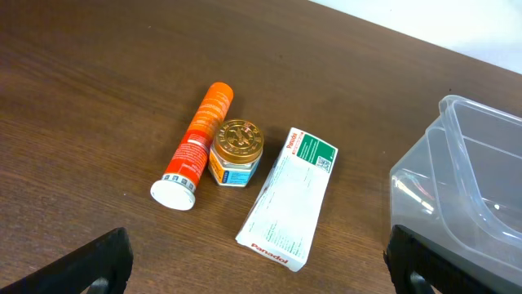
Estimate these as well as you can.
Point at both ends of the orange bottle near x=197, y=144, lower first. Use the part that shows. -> x=168, y=207 and x=224, y=83
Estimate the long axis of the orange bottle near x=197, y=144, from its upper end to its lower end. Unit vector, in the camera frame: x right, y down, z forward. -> [-0.16, 0.72, -0.67]
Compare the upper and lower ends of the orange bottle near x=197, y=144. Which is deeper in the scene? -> Upper
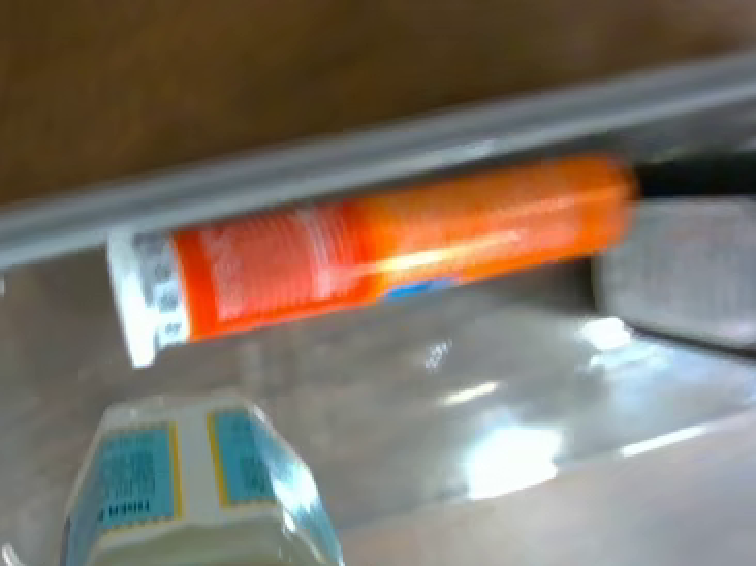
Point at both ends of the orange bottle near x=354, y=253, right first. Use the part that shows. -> x=635, y=197 and x=116, y=302
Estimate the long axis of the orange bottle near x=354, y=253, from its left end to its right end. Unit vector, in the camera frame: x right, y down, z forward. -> [0.89, -0.18, 0.41]
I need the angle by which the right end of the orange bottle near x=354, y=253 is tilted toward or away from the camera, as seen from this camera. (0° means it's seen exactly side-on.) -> 26° away
